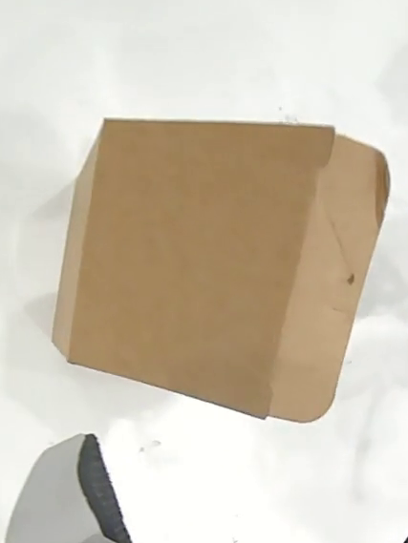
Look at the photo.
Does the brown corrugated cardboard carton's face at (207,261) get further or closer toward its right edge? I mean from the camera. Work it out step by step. Normal (right, down, forward): x=-0.39, y=-0.23, z=-0.89
Result: closer
